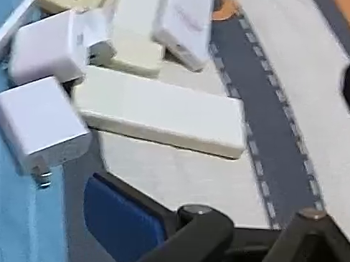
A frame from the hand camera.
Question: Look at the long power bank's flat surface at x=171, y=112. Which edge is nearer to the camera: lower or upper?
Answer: lower

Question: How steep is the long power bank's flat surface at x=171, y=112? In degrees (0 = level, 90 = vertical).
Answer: 1°

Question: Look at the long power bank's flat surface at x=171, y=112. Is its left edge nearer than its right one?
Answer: yes

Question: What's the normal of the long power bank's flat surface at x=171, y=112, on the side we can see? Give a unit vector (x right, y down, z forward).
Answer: (0.32, -0.59, -0.74)

